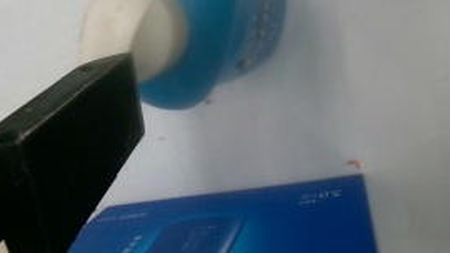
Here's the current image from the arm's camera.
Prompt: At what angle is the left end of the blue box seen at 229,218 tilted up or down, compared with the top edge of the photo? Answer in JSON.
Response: {"direction": "down", "degrees": 5}

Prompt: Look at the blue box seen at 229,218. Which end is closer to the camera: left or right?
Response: The right end

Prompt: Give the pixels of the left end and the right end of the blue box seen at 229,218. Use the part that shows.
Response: 73,230 and 368,206

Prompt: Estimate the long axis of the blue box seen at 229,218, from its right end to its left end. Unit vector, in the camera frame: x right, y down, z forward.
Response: [-0.92, 0.12, 0.38]

